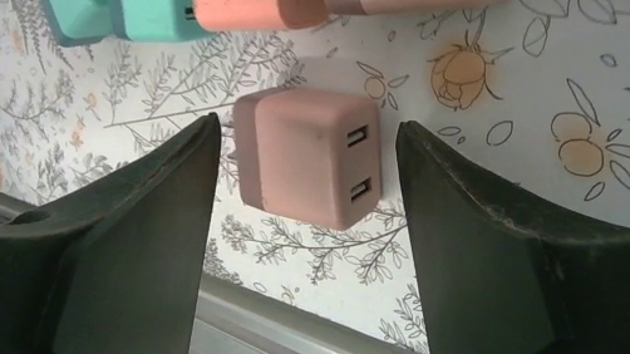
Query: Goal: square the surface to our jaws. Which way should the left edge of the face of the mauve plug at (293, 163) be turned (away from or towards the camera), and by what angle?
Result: turn it towards the camera by 36°
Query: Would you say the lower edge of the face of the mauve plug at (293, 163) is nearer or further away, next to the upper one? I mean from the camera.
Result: further away
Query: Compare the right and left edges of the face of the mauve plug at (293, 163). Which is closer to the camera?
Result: right
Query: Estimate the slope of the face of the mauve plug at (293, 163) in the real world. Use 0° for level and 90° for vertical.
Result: 4°
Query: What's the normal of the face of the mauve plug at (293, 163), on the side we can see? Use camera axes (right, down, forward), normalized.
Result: (-0.59, 0.32, -0.74)
